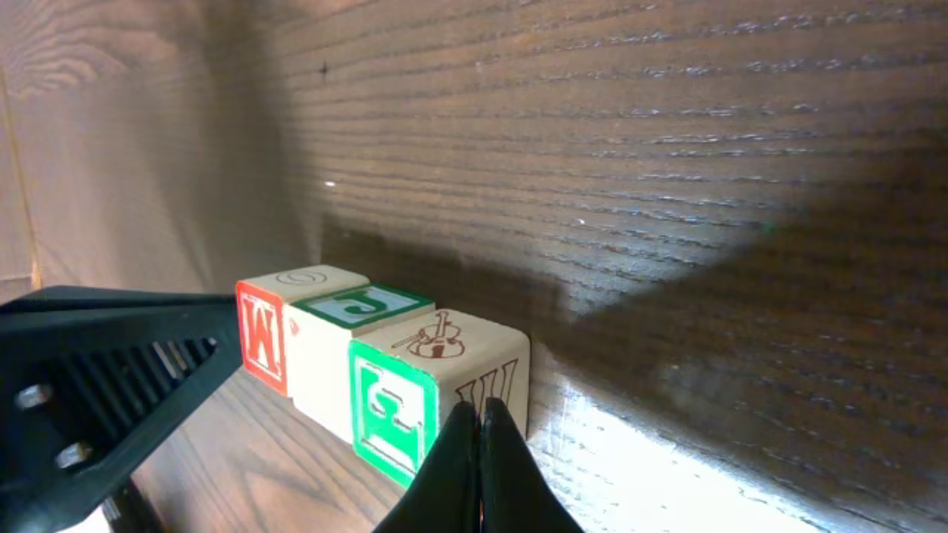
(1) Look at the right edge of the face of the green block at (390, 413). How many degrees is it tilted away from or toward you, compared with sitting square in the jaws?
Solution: 40 degrees toward
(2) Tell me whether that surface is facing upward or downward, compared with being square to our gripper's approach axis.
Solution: up
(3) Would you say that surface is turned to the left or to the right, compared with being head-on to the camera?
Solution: left
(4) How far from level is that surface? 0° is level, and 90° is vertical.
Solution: 1 degree
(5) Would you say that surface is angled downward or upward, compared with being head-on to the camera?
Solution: down
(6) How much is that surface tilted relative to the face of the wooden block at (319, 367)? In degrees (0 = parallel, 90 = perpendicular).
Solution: 1 degree
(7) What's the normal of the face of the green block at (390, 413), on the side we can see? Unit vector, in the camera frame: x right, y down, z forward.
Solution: (-0.65, 0.15, -0.75)
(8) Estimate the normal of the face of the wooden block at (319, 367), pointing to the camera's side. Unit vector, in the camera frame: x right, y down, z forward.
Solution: (-0.65, 0.14, -0.74)
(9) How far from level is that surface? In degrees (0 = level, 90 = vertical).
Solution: 2 degrees
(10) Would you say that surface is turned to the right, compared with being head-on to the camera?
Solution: no
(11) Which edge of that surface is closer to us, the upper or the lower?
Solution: upper
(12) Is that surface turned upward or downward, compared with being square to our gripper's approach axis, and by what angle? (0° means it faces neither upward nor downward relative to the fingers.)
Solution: 14 degrees up
